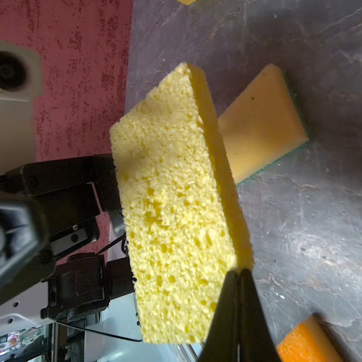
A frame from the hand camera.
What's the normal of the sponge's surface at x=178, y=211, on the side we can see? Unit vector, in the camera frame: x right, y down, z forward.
(-0.73, 0.02, -0.68)

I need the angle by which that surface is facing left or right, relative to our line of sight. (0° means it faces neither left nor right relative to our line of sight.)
48° left.

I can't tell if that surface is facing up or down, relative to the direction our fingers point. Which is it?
Up.

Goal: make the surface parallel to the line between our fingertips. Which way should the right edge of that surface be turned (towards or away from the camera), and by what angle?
Turn it 34° away from the camera.

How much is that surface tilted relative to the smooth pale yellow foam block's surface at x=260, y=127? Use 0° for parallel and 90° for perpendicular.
15°.

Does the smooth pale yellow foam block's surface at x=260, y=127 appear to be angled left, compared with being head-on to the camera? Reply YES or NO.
YES

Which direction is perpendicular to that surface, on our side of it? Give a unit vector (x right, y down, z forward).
(-0.88, 0.04, -0.47)

